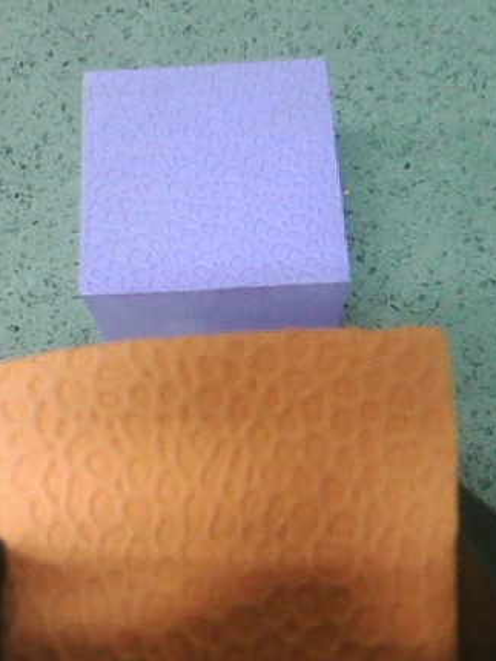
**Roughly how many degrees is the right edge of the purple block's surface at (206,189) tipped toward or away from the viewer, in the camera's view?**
4° toward the viewer

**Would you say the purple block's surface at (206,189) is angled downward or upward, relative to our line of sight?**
Upward

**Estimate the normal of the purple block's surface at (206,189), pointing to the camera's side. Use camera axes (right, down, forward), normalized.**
x=-0.01, y=-0.36, z=-0.93

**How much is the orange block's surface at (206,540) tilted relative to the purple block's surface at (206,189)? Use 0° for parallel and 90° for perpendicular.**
18°

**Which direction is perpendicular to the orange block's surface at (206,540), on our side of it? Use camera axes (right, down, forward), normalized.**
x=0.04, y=-0.06, z=-1.00

